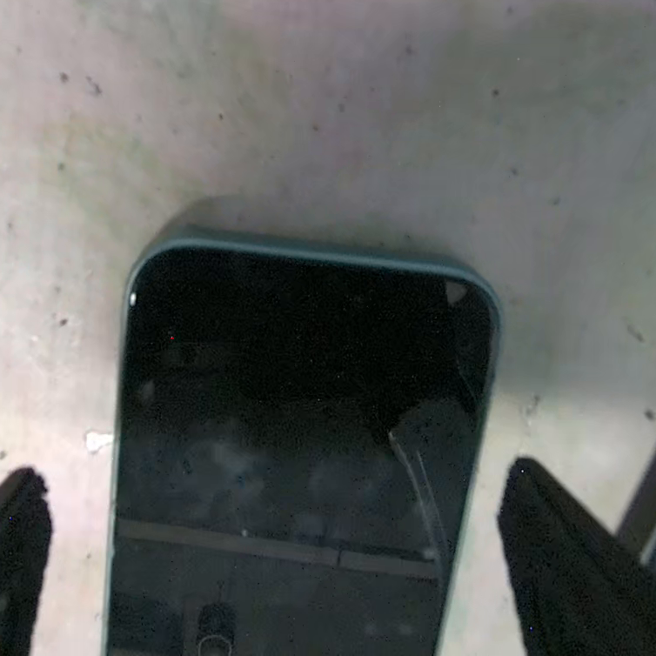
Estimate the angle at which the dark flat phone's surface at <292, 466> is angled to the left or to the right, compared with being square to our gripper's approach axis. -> 1 degree right
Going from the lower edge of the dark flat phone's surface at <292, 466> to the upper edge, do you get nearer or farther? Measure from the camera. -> Nearer
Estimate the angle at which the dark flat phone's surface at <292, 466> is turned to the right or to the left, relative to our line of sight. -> 5 degrees right
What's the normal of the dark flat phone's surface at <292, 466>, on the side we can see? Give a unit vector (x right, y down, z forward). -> [0.13, 0.45, -0.89]
